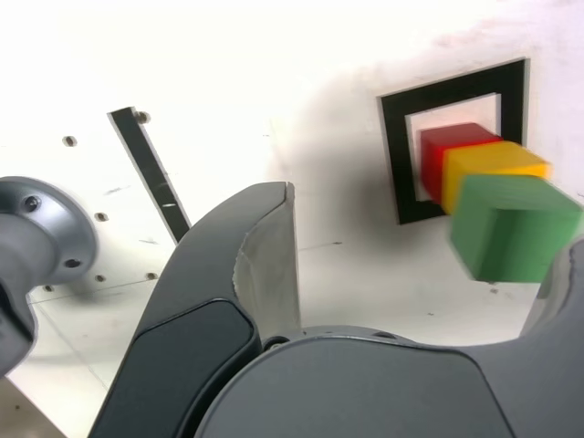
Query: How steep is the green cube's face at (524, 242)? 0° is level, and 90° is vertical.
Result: 10°.
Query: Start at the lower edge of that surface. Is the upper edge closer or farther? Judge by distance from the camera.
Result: Closer.
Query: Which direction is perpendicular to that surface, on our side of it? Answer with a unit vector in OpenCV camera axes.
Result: x=-0.20, y=0.44, z=-0.88
